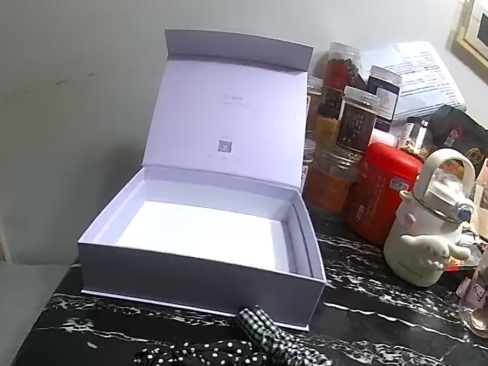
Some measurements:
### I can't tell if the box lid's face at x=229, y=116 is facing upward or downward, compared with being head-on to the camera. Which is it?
Up.

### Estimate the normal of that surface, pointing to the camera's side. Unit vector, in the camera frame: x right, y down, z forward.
x=0.06, y=-0.34, z=-0.94

